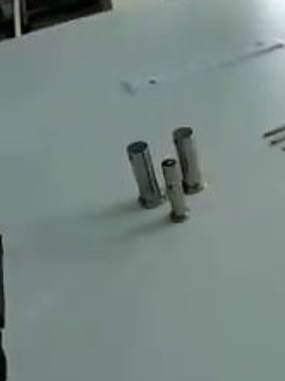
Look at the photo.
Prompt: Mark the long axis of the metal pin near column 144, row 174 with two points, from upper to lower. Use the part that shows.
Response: column 135, row 142 and column 154, row 207

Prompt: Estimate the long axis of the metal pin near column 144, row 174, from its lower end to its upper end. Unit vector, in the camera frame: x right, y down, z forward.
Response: [-0.22, -0.73, -0.64]

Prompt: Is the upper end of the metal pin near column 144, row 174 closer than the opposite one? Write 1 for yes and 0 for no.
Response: 1

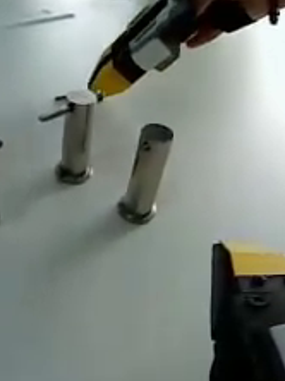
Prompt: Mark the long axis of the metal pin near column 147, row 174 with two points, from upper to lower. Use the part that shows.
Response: column 160, row 124 and column 131, row 222

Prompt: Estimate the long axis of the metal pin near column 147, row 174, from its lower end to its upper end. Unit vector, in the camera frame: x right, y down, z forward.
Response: [0.20, -0.70, -0.68]

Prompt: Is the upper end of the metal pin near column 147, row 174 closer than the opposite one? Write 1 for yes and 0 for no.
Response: 1

